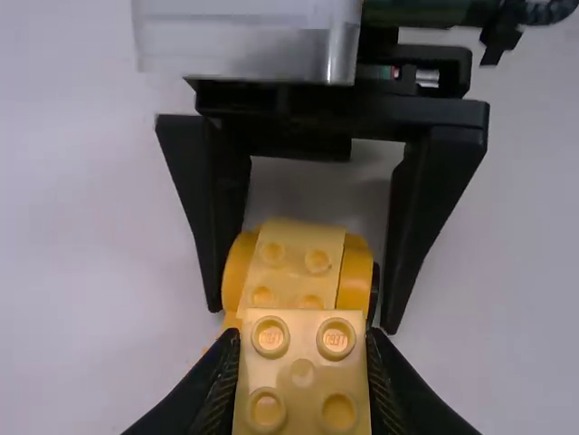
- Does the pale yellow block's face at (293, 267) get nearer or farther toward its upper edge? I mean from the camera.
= Farther.
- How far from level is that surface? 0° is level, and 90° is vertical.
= 3°.
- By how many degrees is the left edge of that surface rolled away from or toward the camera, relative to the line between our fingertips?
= 0°.
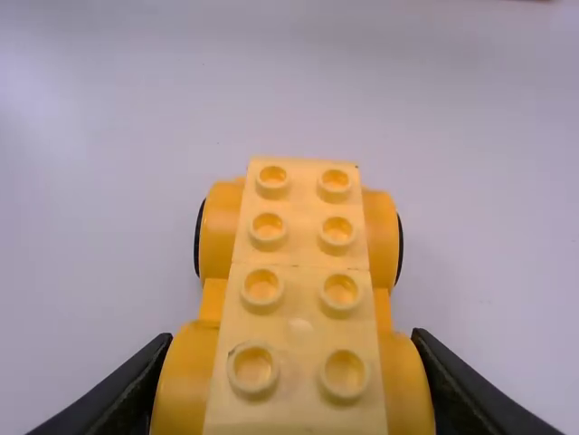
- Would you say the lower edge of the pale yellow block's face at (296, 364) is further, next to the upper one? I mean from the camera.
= No.
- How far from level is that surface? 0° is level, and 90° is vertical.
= 2°.
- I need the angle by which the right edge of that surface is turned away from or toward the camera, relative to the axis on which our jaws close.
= Away from the camera by 4°.
